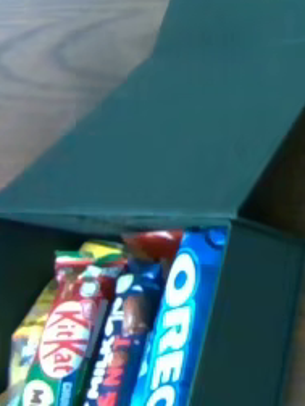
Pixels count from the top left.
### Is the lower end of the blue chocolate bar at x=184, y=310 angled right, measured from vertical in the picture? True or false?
False

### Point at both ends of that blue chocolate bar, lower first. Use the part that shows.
x=162, y=405 and x=203, y=226

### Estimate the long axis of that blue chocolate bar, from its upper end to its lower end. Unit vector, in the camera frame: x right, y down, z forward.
(-0.19, 0.94, -0.27)

